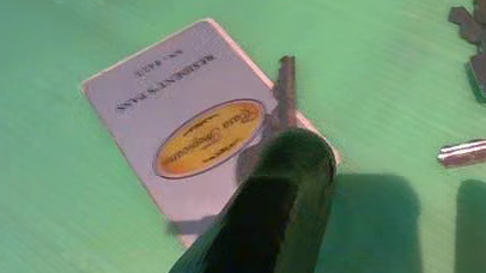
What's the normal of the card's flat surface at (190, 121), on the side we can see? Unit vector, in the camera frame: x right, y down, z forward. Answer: (-0.28, -0.50, -0.82)
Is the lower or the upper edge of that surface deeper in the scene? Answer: The upper edge
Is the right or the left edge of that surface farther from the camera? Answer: The left edge
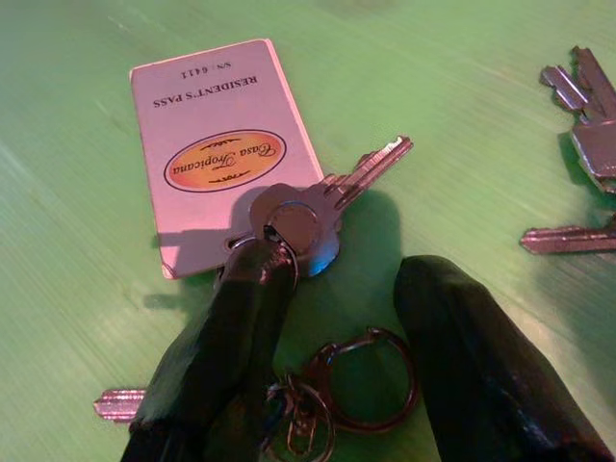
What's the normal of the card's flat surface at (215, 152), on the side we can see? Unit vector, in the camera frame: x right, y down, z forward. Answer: (-0.09, -0.42, -0.90)
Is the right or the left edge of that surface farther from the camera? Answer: The left edge
